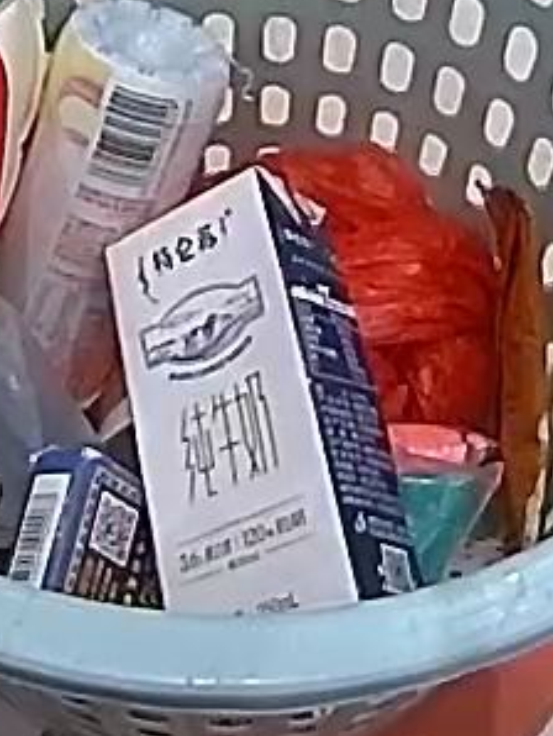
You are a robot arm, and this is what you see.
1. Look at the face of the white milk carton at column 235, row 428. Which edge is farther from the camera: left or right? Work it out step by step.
Normal (right, down, forward): (-0.48, -0.31, -0.82)
Result: left
